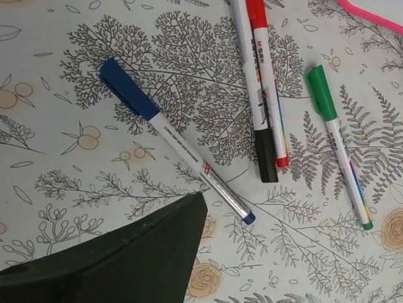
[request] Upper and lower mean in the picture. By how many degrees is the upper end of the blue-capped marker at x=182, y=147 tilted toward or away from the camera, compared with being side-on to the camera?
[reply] Toward the camera by 7 degrees
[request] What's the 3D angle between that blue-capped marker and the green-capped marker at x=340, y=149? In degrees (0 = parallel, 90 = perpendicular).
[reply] 18 degrees
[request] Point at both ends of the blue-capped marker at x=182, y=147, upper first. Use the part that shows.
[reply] x=102, y=63 and x=252, y=221
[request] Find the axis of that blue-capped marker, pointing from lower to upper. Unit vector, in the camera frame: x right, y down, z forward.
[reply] [-0.66, -0.74, -0.15]
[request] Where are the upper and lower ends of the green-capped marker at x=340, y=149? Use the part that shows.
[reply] x=311, y=68 and x=368, y=230
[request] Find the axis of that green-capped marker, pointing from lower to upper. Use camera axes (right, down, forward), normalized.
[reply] [-0.40, -0.91, -0.13]
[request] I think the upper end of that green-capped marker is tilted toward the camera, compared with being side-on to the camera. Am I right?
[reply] Yes
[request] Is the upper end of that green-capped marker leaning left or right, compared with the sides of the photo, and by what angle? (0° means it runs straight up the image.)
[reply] Left by 20 degrees
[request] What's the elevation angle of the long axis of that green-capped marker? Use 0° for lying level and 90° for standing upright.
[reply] 1 degree
